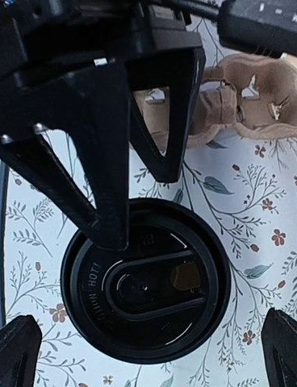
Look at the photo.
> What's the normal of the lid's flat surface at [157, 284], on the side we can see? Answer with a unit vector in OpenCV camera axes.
[0.01, -0.19, -0.98]
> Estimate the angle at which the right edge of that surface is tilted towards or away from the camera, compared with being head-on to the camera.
Away by 2 degrees.
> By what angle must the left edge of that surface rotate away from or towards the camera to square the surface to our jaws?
Turn it away from the camera by 1 degree.
